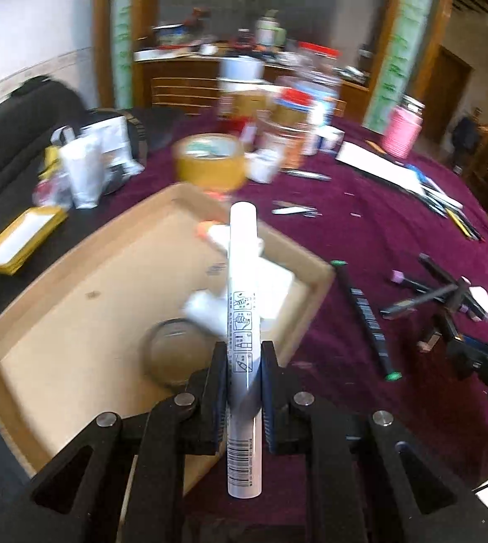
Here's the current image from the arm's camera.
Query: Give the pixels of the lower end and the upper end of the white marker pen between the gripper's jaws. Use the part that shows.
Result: (244,498) and (243,202)
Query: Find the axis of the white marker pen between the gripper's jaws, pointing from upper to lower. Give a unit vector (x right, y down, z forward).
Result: [0.00, 0.94, -0.33]
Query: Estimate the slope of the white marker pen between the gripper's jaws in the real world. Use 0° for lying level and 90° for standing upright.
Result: 17 degrees
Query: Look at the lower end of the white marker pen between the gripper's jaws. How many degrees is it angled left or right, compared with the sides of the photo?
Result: 0 degrees
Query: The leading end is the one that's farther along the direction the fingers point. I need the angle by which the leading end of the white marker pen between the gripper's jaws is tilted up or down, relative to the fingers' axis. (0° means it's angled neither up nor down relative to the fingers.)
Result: 57 degrees up
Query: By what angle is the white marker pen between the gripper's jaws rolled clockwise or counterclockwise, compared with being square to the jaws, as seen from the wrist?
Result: 0 degrees
